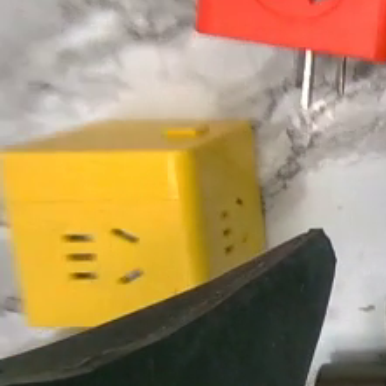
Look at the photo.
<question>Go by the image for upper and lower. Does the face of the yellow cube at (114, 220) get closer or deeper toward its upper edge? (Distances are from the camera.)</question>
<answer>Closer</answer>
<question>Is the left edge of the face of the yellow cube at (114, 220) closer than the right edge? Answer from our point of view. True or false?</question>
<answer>False</answer>
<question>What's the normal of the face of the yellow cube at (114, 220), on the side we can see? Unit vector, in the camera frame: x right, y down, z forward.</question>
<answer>(-0.39, 0.27, -0.88)</answer>
